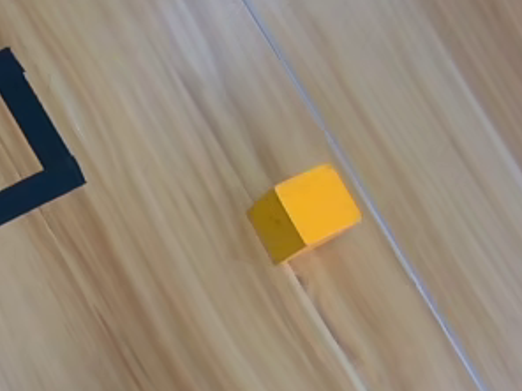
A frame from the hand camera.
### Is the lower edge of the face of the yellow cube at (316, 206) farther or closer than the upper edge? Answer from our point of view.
Closer

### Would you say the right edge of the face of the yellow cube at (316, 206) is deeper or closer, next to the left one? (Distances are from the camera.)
Deeper

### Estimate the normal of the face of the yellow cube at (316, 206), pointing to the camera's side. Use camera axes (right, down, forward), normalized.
(0.38, -0.36, -0.85)

